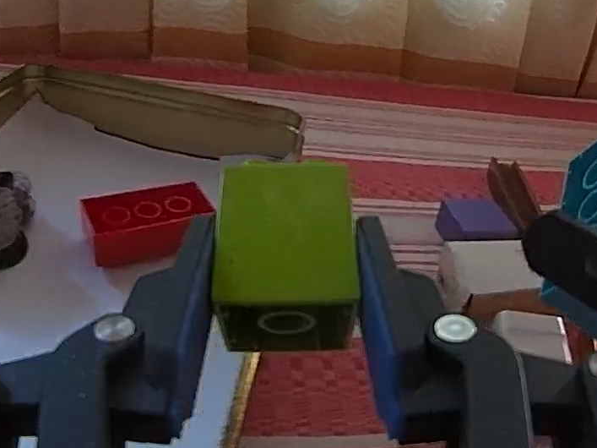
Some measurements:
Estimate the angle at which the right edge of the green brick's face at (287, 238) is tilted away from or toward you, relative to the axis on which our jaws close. 1 degree toward me.
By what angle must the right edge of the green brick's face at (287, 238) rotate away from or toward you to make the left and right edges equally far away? Turn it 1 degree toward me.
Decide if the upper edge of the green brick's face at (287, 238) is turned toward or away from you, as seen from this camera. Away from me.
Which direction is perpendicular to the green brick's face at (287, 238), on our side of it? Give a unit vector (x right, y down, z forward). [0.03, -0.55, -0.84]
